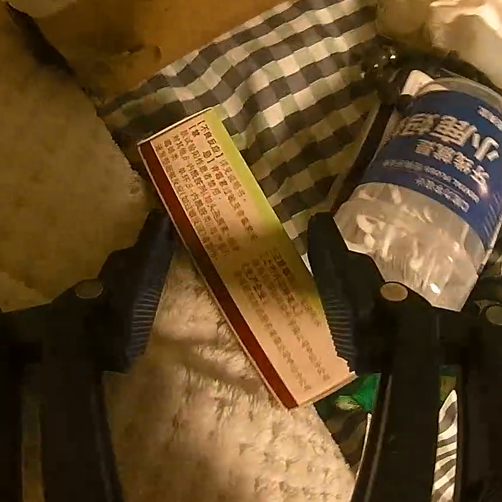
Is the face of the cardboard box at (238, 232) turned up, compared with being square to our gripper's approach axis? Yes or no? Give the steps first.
Normal (right, down, forward): x=-0.01, y=-0.05, z=-1.00
Fingers: x=-0.03, y=-0.56, z=0.83
Result: Yes.
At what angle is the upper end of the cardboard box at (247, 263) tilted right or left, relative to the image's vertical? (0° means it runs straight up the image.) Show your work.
Ends: upper (174, 125); lower (326, 395)
Result: Left by 29°.
